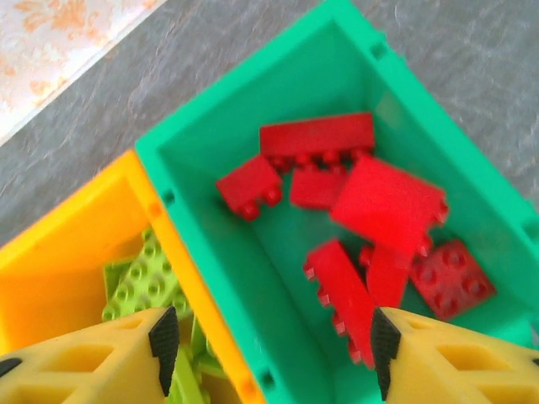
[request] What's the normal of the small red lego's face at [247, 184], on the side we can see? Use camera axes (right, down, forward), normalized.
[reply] (-0.26, -0.18, -0.95)
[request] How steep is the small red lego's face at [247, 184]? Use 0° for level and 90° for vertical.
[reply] 3 deg
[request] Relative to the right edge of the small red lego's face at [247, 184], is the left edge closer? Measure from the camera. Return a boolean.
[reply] False
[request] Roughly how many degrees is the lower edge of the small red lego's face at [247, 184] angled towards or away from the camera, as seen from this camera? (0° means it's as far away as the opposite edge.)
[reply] 14 deg towards
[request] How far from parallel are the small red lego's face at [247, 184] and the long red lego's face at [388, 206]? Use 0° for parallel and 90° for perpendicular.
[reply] 6 deg
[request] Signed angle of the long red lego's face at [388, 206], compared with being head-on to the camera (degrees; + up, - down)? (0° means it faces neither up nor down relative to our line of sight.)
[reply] 4
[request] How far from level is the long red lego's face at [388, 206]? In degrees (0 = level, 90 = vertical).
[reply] 3 deg
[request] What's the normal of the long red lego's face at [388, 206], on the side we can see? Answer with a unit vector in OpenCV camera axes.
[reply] (-0.28, -0.08, -0.96)
